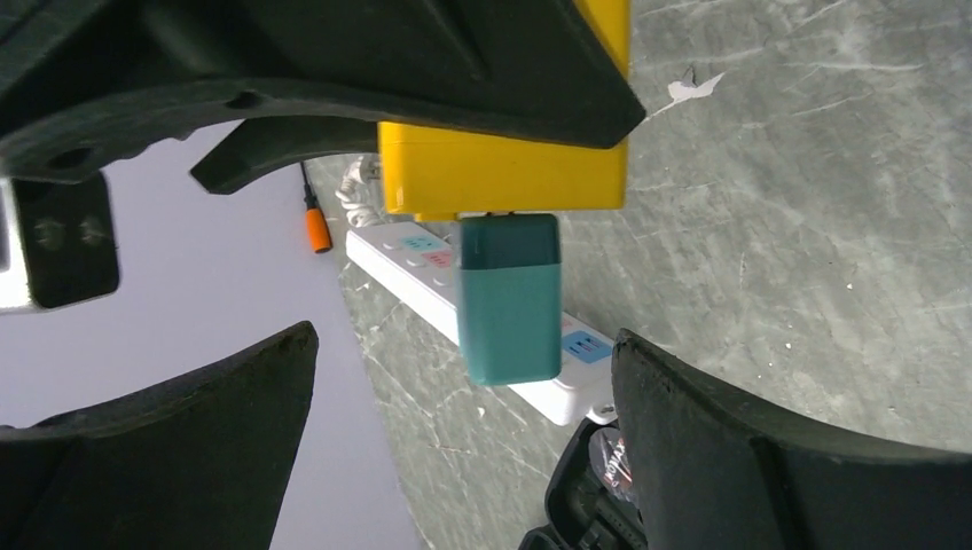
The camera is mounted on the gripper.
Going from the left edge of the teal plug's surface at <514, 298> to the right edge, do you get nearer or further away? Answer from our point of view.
further away
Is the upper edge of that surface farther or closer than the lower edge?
closer
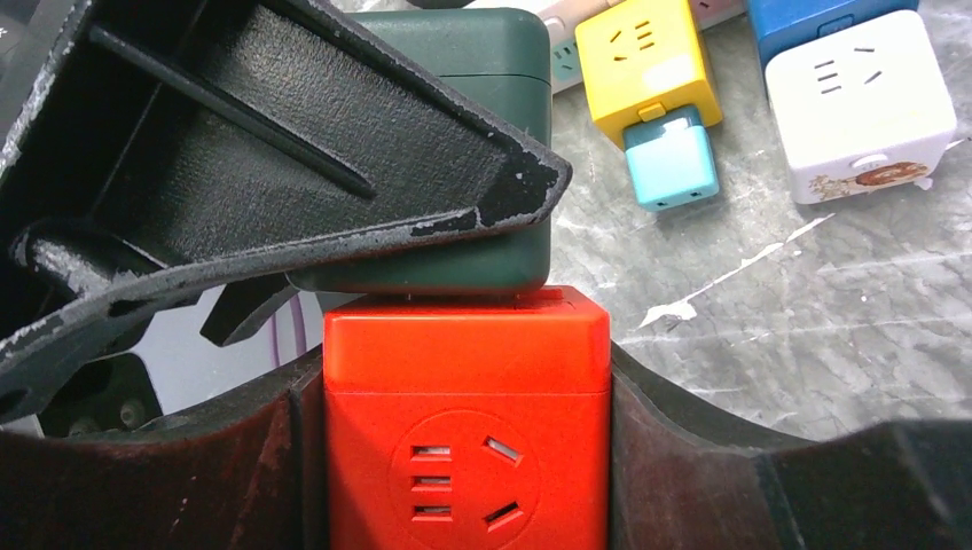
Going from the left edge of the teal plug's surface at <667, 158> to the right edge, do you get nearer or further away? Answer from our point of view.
nearer
